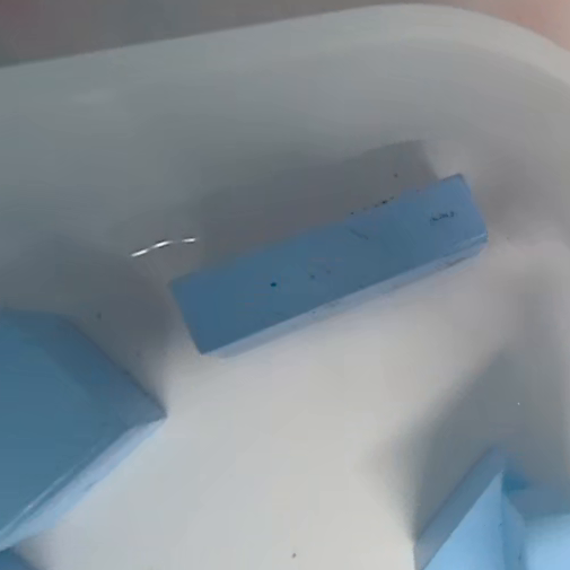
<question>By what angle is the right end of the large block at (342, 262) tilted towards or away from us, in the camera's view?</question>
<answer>0°</answer>
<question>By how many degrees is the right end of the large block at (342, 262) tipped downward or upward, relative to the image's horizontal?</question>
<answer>upward by 22°</answer>
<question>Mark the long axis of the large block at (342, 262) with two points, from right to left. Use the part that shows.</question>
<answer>(479, 208) and (185, 325)</answer>
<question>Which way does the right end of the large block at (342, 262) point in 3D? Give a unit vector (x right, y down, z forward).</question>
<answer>(0.92, -0.38, -0.06)</answer>
